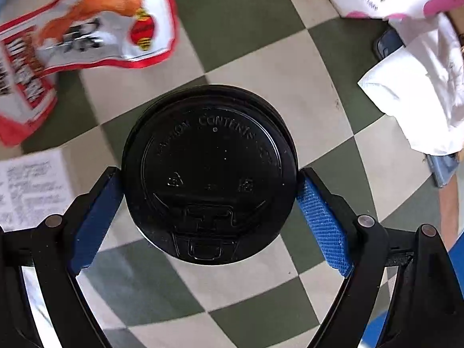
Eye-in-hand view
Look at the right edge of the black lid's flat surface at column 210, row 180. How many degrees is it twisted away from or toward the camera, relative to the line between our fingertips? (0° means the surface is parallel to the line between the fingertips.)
2 degrees toward the camera.
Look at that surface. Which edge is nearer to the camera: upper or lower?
The upper edge.
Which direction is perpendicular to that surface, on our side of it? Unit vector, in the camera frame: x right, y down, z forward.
[0.06, 0.24, -0.97]
